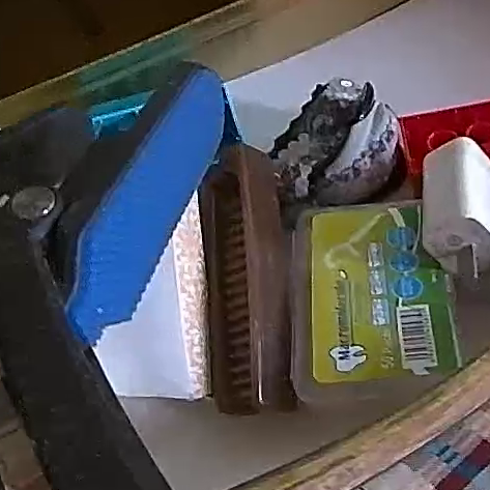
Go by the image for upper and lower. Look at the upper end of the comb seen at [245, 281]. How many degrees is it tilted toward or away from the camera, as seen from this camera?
19° away from the camera
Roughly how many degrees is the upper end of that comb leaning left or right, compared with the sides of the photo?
5° left
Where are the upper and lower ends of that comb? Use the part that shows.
[237, 144] and [260, 416]
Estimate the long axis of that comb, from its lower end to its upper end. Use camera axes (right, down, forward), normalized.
x=-0.03, y=-0.93, z=0.37
